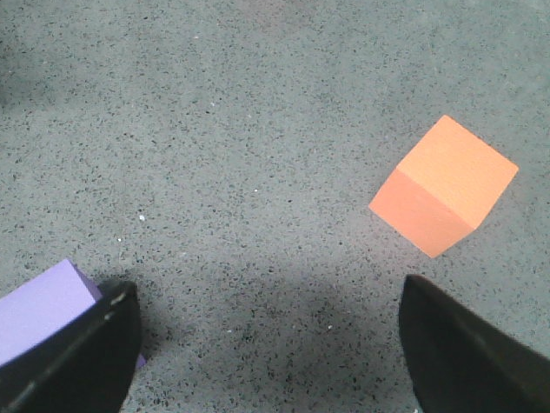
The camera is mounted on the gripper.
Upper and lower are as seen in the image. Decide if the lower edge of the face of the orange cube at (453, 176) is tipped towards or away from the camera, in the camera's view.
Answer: Towards
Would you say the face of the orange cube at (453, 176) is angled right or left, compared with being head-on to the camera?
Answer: Right
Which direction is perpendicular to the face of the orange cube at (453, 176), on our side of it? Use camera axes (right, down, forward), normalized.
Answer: x=0.11, y=-0.40, z=-0.91
